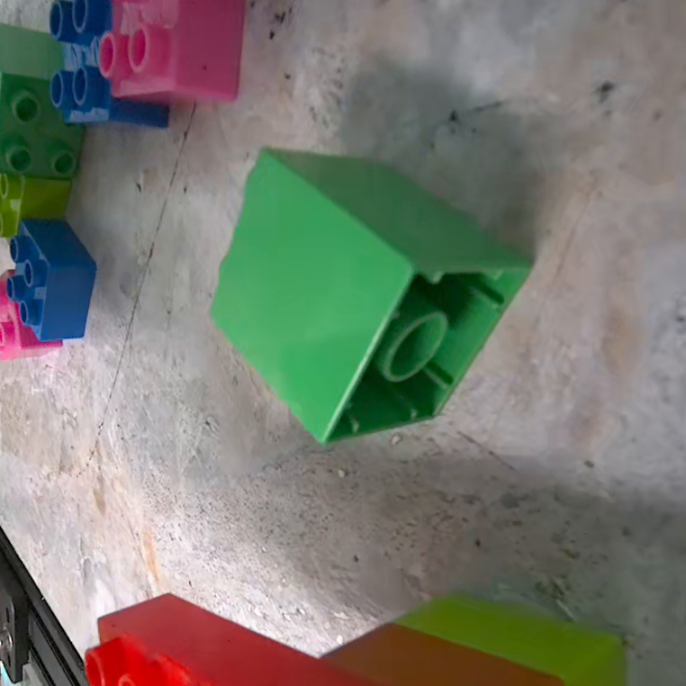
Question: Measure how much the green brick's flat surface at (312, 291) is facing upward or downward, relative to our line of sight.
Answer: 0°

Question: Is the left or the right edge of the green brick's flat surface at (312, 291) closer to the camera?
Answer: the right edge

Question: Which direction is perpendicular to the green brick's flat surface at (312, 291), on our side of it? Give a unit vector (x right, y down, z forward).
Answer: [-0.64, 0.05, -0.77]

